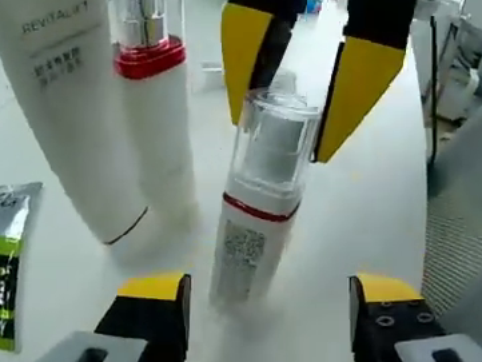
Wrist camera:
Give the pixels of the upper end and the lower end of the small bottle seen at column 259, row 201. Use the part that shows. column 283, row 92 and column 236, row 310
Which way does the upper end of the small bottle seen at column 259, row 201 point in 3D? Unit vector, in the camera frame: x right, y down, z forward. (0.15, -0.87, -0.47)
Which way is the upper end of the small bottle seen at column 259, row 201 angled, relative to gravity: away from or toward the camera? away from the camera
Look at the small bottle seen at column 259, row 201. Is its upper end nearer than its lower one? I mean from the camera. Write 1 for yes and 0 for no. 1
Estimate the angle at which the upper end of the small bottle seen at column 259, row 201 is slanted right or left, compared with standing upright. 5° right
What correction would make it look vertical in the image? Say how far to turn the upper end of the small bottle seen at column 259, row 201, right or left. turn it 12° left
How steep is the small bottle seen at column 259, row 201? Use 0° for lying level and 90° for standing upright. 71°
